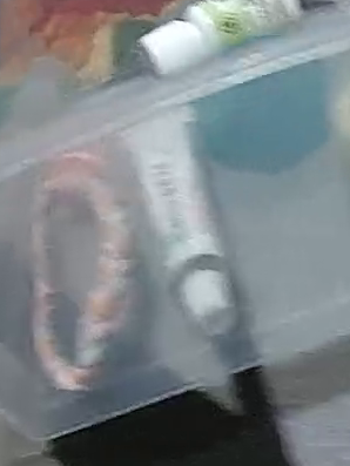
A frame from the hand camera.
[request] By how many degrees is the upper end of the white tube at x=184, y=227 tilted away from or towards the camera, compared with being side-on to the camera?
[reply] 45° towards the camera
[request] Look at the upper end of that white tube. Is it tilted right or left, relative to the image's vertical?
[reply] left
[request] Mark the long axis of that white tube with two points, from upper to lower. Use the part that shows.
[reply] x=155, y=116 and x=220, y=336
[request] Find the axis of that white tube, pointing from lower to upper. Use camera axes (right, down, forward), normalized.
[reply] [-0.24, -0.68, -0.69]
